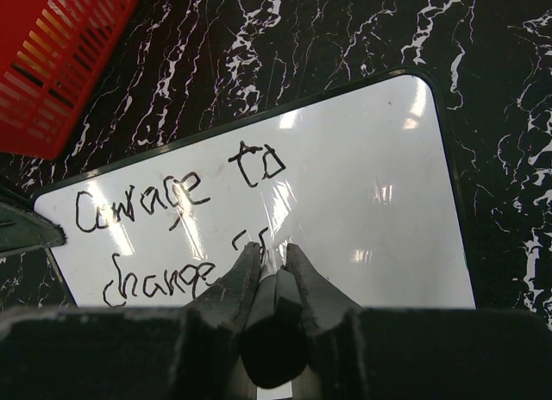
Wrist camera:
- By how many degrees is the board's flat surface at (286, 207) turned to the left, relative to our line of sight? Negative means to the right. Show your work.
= Normal (right, down, forward): [-0.19, 0.21, -0.96]
Result: 9
